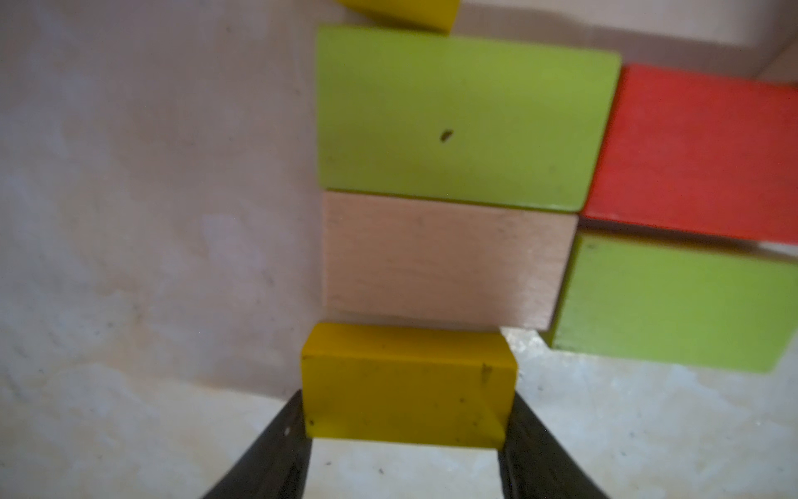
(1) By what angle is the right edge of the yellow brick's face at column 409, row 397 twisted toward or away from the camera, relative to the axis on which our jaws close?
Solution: 1 degree toward
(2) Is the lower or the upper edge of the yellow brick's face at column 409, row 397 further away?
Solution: lower
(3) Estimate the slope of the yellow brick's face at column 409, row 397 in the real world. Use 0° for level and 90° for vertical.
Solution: 2 degrees
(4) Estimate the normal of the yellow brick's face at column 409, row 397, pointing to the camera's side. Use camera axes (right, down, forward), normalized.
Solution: (-0.03, 0.29, -0.96)
